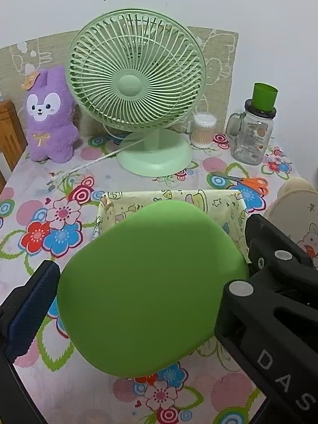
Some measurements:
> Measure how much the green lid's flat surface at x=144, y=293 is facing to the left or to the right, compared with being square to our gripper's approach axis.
10 degrees to the left
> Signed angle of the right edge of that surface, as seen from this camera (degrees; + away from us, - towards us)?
-8
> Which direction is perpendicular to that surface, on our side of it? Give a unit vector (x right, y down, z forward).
(-0.08, -0.39, -0.92)
